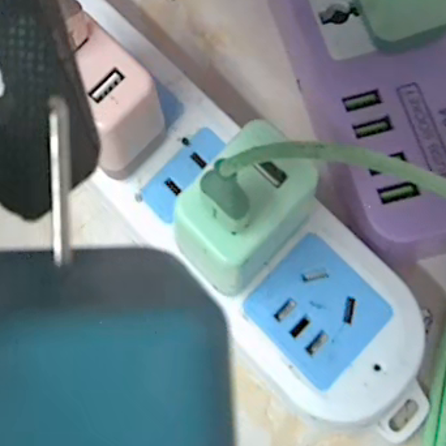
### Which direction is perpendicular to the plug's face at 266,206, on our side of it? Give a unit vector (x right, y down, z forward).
(0.00, -0.26, -0.96)

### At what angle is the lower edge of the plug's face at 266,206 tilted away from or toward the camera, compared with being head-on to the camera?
toward by 16 degrees

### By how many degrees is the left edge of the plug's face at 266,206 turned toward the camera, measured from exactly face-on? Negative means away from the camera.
3

